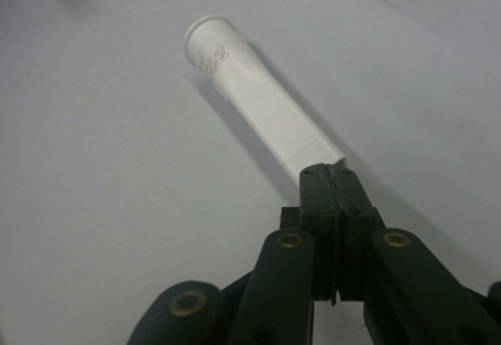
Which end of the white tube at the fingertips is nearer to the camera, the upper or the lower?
Lower
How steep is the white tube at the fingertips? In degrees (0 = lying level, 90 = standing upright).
10 deg
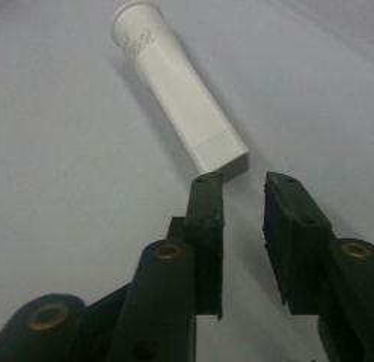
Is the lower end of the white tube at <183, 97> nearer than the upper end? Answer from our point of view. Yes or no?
Yes
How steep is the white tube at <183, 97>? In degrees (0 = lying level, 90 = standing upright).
9 deg
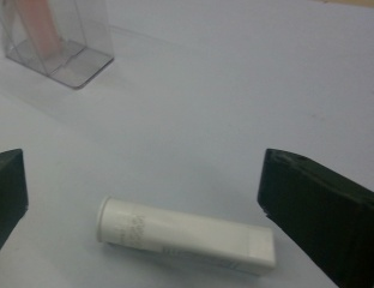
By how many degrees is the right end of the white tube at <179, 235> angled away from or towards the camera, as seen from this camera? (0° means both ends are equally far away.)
3 deg away
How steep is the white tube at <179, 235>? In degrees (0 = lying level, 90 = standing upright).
3 deg
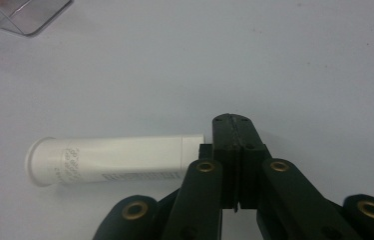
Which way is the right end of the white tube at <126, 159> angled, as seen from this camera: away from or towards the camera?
Towards
